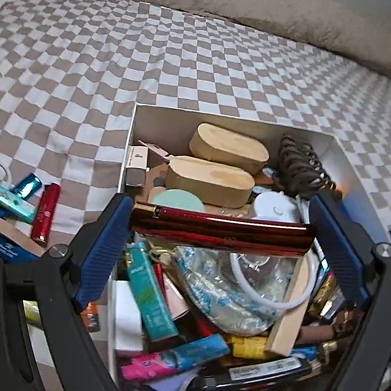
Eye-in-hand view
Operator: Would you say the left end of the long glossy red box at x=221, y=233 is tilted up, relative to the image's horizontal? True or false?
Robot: true
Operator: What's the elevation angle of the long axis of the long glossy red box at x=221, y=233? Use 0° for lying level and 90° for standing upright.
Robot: 12°
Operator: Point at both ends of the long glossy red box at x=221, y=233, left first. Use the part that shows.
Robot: x=131, y=216 and x=313, y=242
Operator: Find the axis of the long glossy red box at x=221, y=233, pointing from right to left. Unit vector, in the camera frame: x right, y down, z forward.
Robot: [-0.98, -0.17, 0.06]
